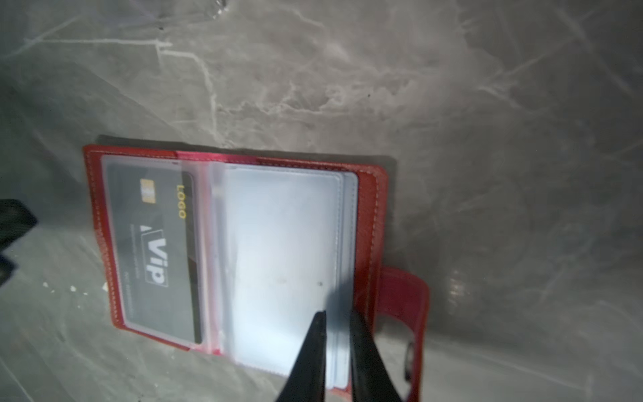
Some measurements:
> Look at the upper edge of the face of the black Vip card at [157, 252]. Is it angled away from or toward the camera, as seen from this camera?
Toward the camera.
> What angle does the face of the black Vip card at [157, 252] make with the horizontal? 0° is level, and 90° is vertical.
1°.
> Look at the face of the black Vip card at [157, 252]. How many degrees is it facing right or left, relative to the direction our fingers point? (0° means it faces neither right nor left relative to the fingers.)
14° left.
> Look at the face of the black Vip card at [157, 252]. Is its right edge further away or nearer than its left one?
Nearer.
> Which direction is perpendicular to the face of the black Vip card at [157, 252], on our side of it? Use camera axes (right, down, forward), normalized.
x=-0.27, y=0.18, z=-0.94
